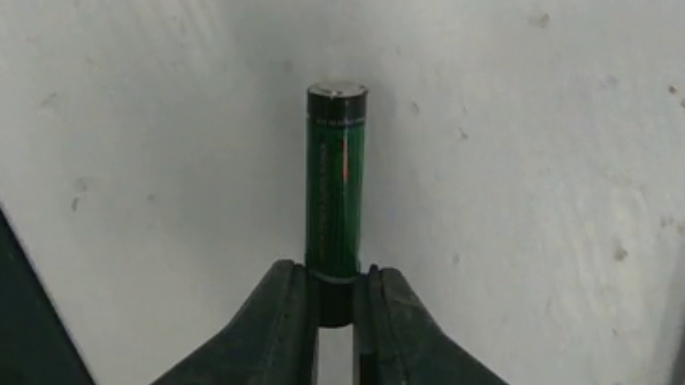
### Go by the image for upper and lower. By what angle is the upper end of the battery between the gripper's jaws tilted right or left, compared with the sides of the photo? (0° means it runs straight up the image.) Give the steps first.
Ends: upper (335, 81); lower (334, 325)
Result: 0°

